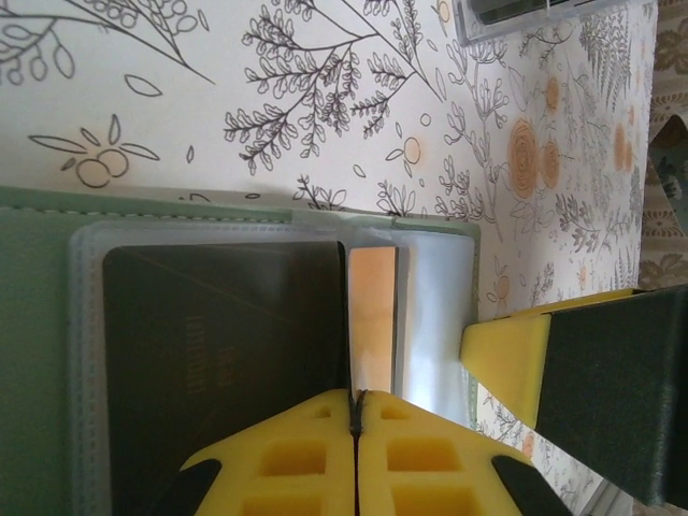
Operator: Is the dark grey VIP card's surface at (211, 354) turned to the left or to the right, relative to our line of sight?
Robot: to the right
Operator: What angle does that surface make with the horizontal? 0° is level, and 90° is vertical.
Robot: 3°
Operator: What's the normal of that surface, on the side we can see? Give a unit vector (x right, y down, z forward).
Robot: [0.74, 0.03, -0.67]
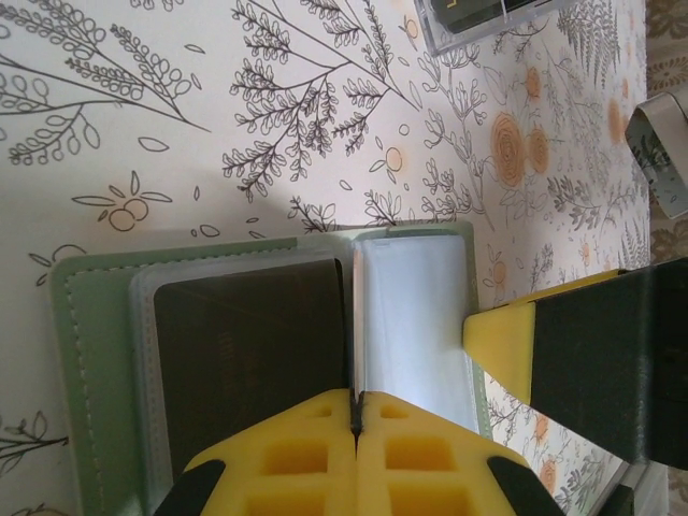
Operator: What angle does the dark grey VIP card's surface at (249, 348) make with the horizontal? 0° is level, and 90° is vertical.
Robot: 2°
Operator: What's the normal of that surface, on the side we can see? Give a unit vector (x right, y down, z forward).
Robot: [0.67, -0.03, -0.75]
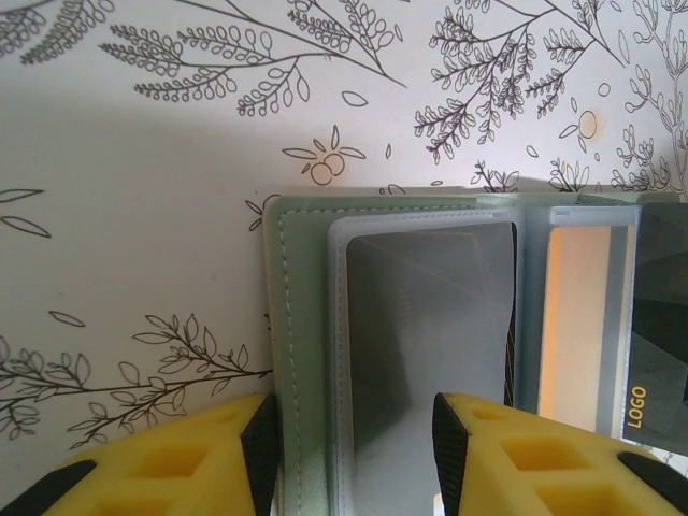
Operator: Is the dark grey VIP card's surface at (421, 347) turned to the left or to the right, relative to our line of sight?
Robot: to the right
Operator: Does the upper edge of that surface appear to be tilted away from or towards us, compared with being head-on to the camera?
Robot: towards us
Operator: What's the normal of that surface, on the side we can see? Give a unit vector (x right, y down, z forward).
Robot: [0.46, 0.11, -0.88]
